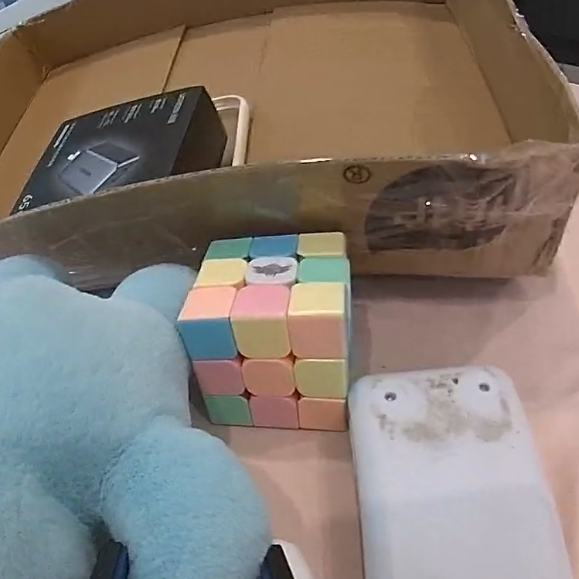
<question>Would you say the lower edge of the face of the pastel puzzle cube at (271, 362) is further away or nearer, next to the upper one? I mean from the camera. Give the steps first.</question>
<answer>Normal (right, down, forward): [-0.07, 0.54, -0.84]
Result: Further away.</answer>
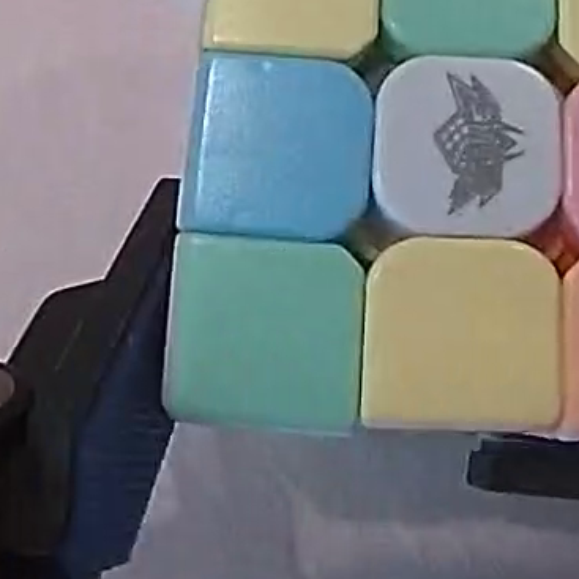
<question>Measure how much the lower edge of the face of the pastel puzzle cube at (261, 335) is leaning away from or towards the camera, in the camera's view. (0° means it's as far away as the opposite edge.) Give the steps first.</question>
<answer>Normal (right, down, forward): [-0.08, -0.12, -0.99]
Result: Towards by 4 degrees.</answer>
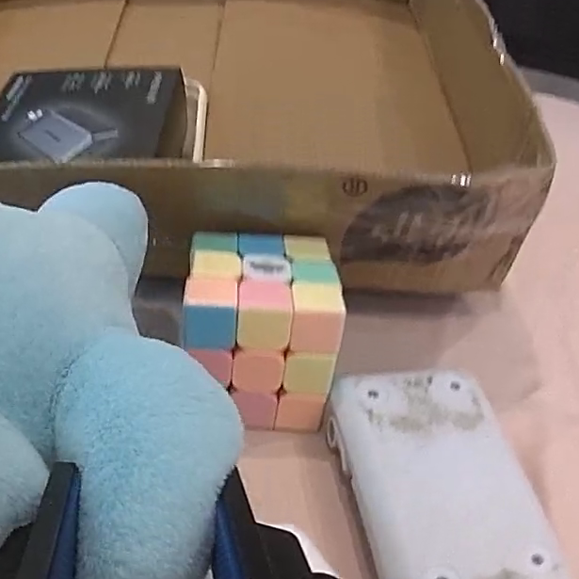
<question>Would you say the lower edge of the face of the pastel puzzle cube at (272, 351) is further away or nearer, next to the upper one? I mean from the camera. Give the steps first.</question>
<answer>Normal (right, down, forward): [0.07, 0.47, -0.88]
Result: Further away.</answer>
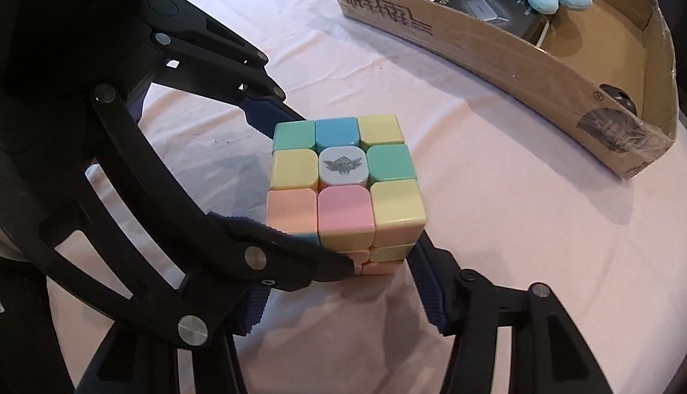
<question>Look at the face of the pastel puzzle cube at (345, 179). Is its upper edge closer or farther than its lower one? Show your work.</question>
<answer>Normal (right, down, forward): [-0.02, -0.52, -0.85]
Result: Farther.</answer>
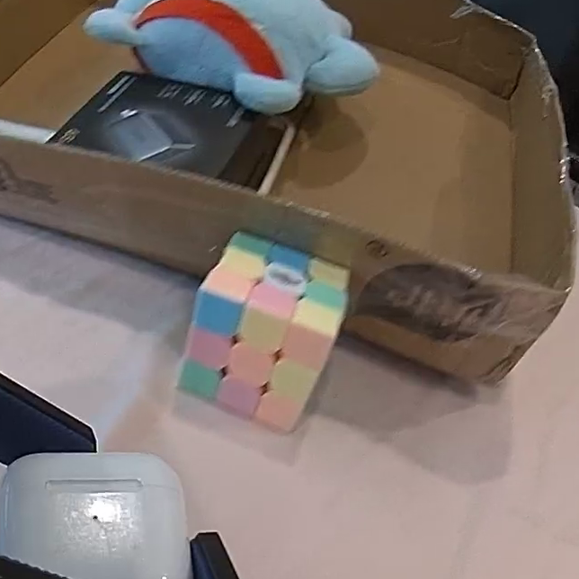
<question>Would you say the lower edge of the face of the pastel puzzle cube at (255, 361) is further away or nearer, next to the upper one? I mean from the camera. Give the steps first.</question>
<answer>Normal (right, down, forward): [-0.22, 0.44, -0.87]
Result: Further away.</answer>
